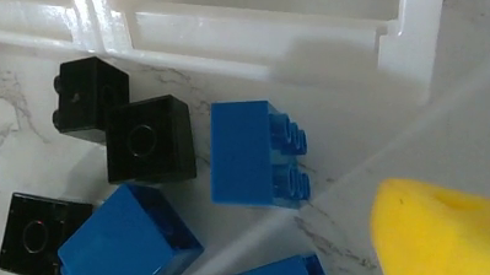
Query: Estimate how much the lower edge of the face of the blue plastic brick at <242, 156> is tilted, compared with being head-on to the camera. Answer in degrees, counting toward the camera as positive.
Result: 6
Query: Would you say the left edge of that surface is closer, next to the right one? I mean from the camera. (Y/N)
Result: N
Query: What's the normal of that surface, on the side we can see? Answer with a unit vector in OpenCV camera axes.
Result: x=-0.25, y=-0.14, z=-0.96
